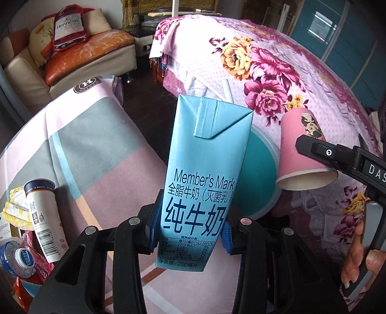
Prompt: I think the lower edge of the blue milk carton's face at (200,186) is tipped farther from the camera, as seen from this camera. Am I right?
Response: yes

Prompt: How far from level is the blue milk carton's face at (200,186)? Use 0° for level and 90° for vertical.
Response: 38°

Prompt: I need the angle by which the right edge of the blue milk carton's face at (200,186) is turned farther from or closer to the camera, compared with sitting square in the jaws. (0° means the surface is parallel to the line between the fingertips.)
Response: 0°

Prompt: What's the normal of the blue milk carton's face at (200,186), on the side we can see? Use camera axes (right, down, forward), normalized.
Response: (0.04, 0.18, -0.98)

